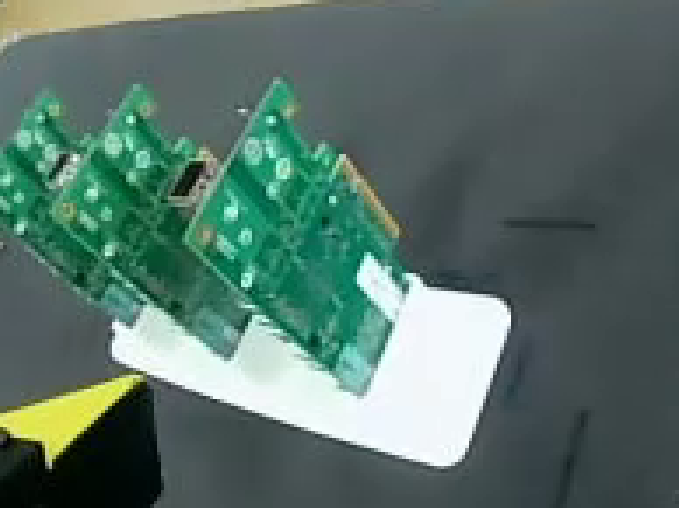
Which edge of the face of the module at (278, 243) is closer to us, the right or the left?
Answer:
Left.
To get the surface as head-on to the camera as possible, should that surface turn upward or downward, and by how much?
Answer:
Turn it up by 11 degrees.
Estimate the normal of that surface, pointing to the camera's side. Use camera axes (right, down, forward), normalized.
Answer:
(0.79, 0.13, -0.59)
